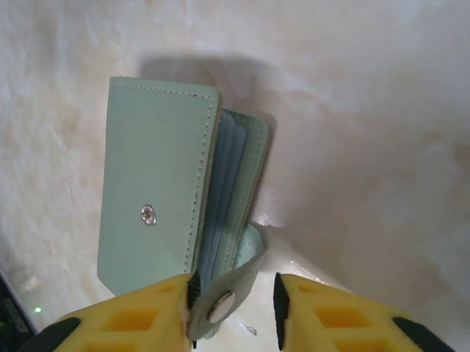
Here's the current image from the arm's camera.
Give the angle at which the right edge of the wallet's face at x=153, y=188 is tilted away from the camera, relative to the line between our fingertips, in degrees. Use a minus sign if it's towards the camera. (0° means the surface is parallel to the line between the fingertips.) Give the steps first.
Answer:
Normal (right, down, forward): (-0.60, 0.08, -0.79)
Line between the fingertips: (1.00, 0.00, 0.00)
Result: -37
